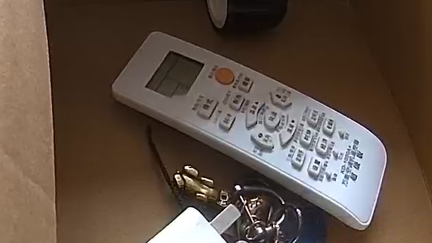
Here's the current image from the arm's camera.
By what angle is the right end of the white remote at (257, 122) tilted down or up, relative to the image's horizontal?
down by 28°
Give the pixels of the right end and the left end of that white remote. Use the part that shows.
(383, 197) and (123, 58)
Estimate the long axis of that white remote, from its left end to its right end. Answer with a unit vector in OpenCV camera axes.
(0.89, 0.44, -0.16)
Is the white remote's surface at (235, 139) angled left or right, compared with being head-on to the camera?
right
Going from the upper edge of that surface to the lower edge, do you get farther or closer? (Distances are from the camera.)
closer
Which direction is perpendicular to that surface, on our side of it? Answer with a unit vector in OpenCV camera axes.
(0.14, -0.57, -0.81)
